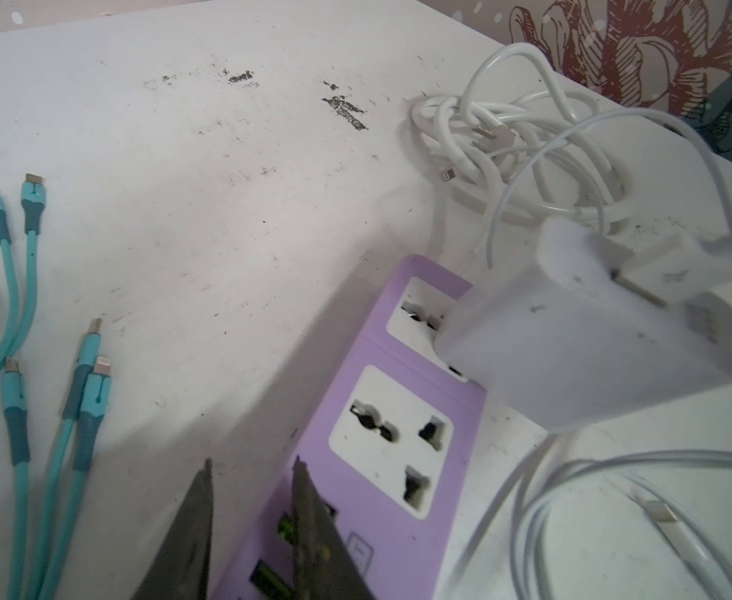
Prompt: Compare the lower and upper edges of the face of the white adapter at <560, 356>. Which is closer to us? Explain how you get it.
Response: Normal (right, down, forward): [-0.41, 0.63, -0.66]
Result: upper

